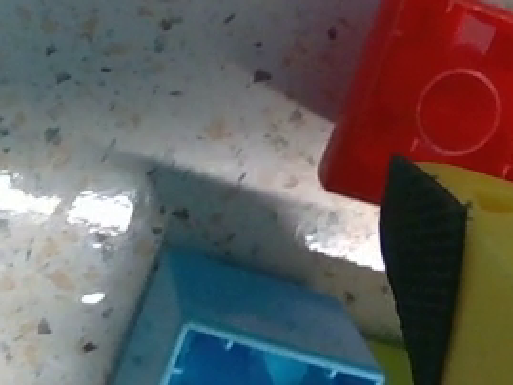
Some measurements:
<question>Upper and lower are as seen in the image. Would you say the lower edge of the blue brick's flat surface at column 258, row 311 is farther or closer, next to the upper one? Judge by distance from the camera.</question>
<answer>Closer.</answer>
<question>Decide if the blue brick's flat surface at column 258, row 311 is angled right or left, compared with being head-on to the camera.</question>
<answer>Right.</answer>
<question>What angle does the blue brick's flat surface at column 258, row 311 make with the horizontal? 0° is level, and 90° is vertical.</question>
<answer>87°.</answer>
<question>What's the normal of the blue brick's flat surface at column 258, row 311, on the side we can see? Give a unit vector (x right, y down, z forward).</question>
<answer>(0.34, -0.89, -0.29)</answer>
